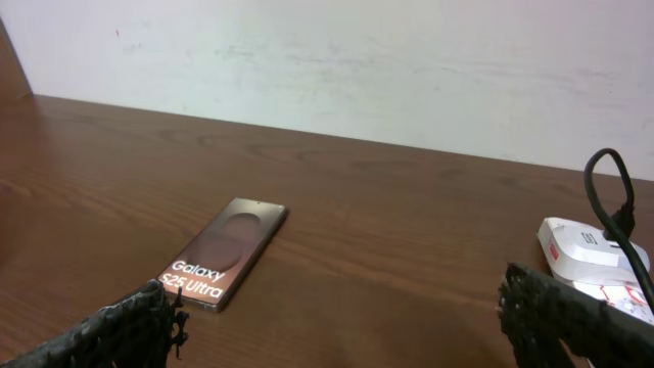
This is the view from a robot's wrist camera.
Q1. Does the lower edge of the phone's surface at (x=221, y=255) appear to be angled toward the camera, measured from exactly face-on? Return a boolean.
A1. True

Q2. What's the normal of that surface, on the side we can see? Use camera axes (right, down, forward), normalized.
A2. [0.01, -0.86, -0.52]

